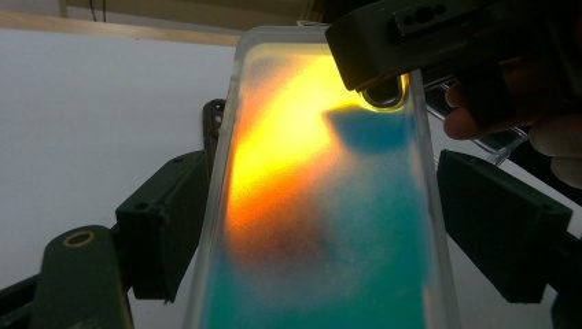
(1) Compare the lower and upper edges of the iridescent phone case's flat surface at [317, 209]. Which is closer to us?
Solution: lower
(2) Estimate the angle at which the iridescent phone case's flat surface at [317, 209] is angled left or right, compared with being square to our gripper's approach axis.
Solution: 6° left
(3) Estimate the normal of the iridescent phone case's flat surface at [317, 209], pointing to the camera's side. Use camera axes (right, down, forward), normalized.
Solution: x=-0.09, y=-0.37, z=-0.92
